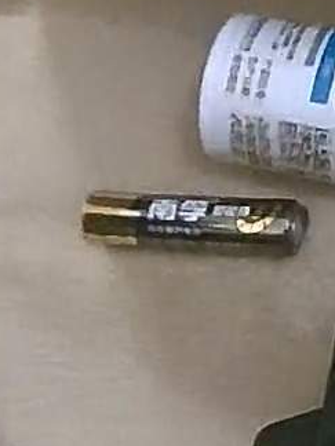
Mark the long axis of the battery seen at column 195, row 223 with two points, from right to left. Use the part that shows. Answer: column 307, row 230 and column 83, row 215
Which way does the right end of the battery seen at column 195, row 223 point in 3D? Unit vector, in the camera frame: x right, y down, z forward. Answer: (0.90, 0.06, -0.43)
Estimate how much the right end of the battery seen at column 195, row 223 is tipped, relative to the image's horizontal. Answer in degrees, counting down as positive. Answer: 4
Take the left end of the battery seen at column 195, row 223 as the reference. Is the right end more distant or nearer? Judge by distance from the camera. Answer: nearer
